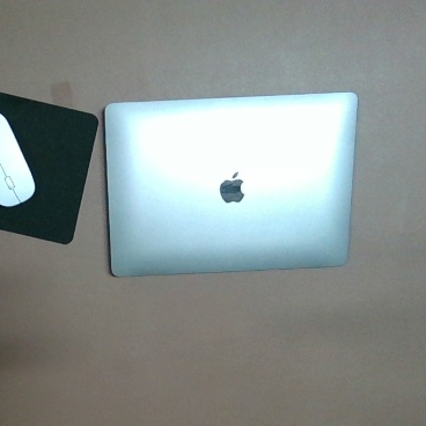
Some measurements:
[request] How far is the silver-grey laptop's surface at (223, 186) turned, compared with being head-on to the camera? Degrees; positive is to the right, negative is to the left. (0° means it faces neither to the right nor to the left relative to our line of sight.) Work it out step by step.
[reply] Normal (right, down, forward): [0.26, 0.05, -0.96]
Result: 16
